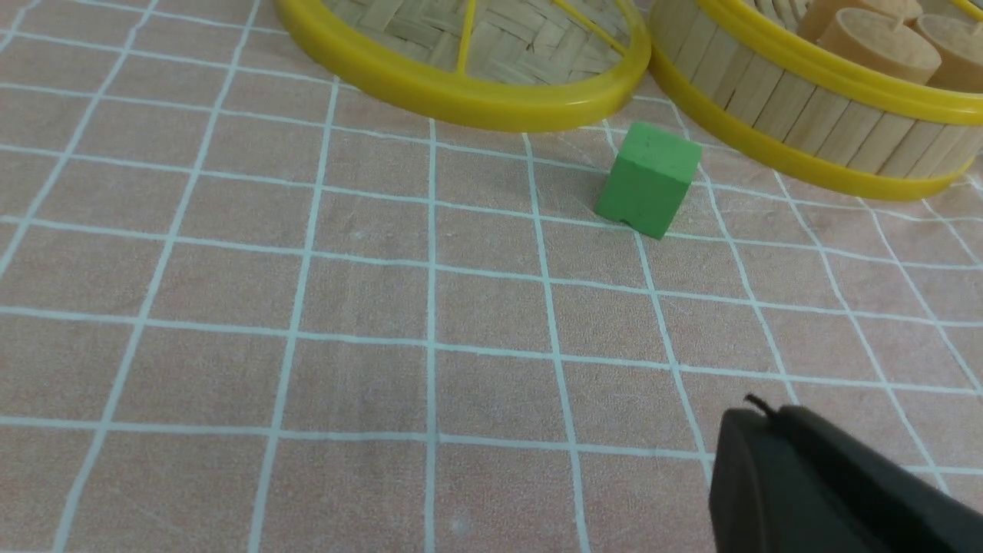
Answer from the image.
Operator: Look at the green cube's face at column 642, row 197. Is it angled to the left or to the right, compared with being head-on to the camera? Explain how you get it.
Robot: Normal (right, down, forward): (-0.35, 0.61, -0.71)
Result: to the left
